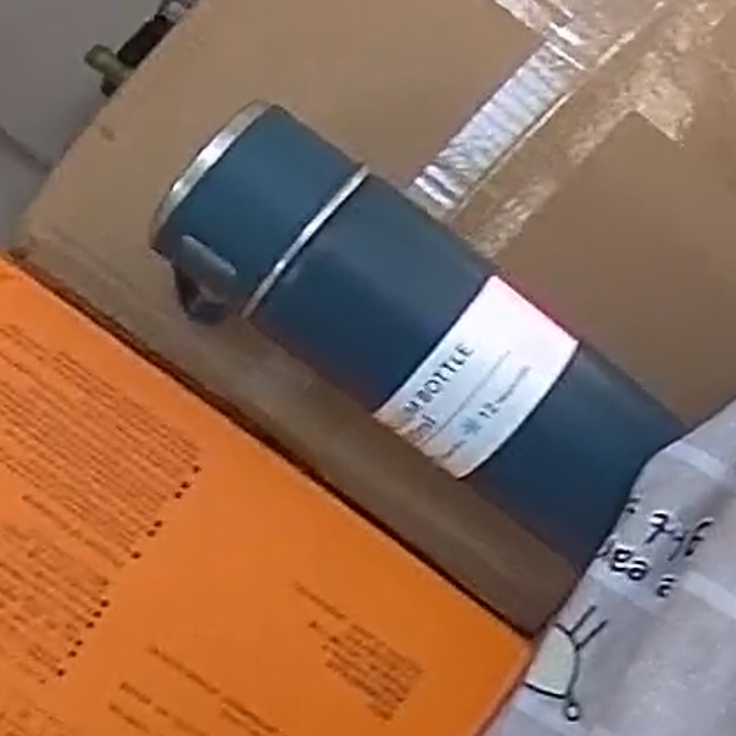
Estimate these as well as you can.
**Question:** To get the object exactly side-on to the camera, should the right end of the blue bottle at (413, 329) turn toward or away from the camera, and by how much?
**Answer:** turn it toward the camera by 4 degrees

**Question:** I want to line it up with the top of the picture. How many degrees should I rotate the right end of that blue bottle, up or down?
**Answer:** turn it up by 39 degrees

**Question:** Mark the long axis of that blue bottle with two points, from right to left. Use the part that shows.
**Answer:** (631, 509) and (194, 158)

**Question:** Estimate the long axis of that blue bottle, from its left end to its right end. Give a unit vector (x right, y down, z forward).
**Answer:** x=0.78, y=0.63, z=0.05

